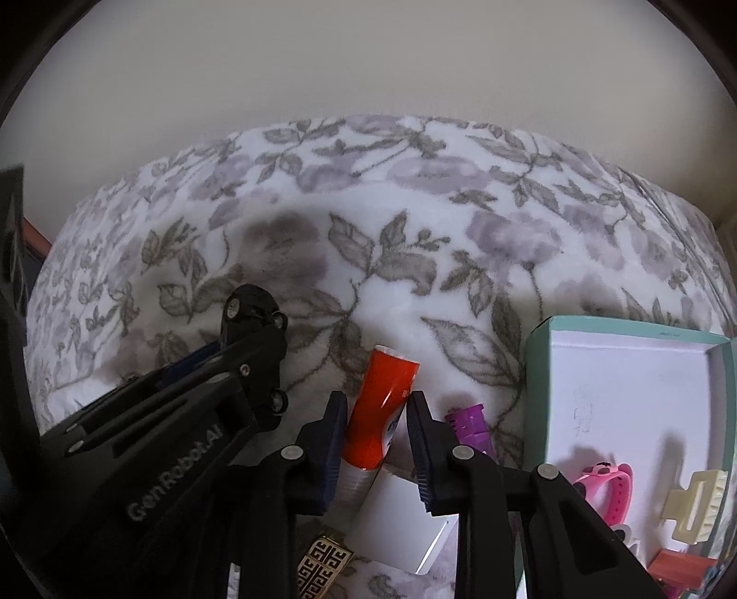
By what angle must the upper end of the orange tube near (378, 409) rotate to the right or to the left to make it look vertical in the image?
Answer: turn it 19 deg to the left
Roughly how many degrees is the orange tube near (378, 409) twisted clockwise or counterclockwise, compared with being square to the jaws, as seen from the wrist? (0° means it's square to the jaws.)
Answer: 19 deg clockwise
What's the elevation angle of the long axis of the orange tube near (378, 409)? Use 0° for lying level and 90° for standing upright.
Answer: 11 deg
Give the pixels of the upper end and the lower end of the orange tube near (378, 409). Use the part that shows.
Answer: (398, 351) and (357, 467)
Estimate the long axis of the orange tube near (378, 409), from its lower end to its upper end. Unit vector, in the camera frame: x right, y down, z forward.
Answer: x=0.32, y=-0.93, z=0.18
